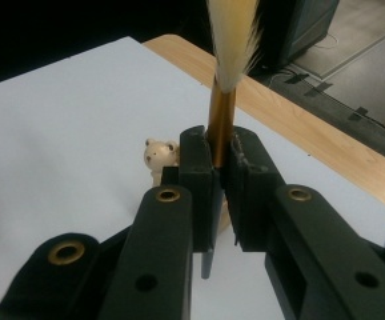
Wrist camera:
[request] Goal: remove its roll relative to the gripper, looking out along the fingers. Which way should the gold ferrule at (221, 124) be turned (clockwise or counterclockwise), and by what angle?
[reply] turn it 1° counterclockwise
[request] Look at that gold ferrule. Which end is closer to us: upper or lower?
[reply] the upper end
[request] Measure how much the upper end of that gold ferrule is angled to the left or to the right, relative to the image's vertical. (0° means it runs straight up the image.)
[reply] 4° to the right
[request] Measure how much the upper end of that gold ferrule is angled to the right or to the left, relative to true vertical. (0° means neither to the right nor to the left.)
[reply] 4° to the left
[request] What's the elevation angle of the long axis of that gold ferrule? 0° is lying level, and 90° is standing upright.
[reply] 67°
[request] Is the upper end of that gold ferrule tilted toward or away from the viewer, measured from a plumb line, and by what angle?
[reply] 23° away from the viewer
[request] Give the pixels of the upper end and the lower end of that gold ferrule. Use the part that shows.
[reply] (224, 79) and (218, 167)
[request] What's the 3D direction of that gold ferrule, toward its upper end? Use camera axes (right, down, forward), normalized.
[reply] x=0.03, y=-0.89, z=-0.45
